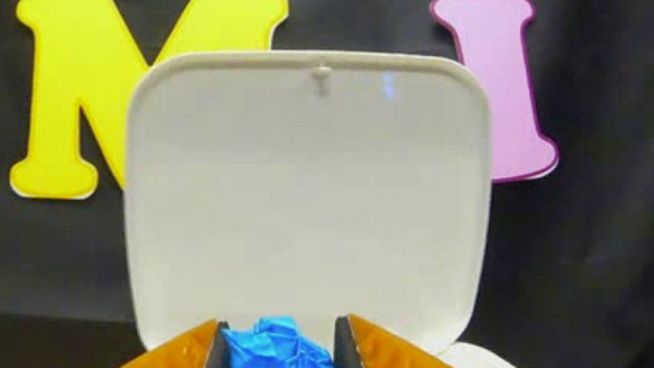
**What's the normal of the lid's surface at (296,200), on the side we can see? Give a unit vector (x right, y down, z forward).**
x=0.23, y=0.17, z=-0.96

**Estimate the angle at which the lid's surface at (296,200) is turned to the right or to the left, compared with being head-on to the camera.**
To the right by 10 degrees.

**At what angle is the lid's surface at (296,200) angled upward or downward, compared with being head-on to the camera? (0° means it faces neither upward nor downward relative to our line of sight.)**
Downward by 12 degrees.

